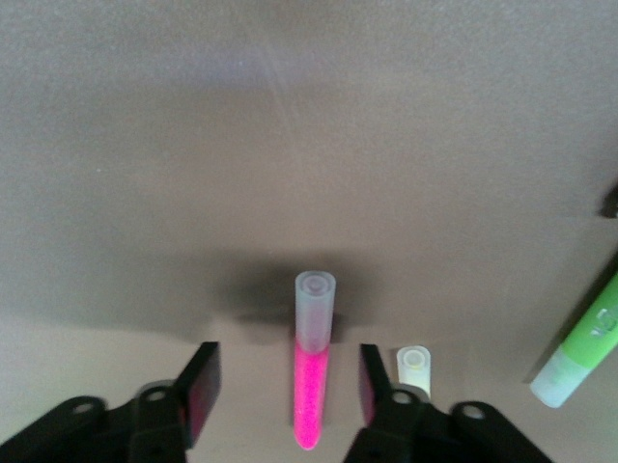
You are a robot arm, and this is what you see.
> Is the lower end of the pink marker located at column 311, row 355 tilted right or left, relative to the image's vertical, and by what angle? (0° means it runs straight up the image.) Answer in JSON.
{"direction": "left", "degrees": 2}
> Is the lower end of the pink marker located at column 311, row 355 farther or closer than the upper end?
farther
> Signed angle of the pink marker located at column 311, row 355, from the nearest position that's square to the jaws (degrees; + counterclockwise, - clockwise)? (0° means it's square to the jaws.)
-3
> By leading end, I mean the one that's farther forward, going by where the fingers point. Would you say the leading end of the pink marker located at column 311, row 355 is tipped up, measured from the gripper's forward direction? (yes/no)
no
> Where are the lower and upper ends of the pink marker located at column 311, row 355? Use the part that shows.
column 307, row 450 and column 314, row 271
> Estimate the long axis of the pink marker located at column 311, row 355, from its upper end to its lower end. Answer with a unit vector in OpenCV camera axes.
x=-0.02, y=0.82, z=0.58
